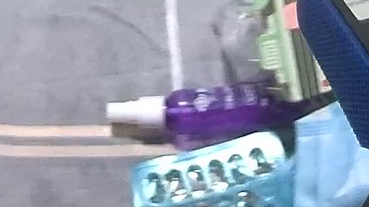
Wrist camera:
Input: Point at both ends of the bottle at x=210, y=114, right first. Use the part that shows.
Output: x=313, y=103 and x=106, y=114
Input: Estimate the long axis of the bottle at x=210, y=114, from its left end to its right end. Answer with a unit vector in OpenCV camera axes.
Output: x=1.00, y=-0.02, z=0.02
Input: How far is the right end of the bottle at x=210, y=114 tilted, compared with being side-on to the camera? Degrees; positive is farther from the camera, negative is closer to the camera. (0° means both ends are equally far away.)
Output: 5
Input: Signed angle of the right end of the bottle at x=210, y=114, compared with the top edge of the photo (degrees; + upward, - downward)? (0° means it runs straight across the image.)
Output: 3
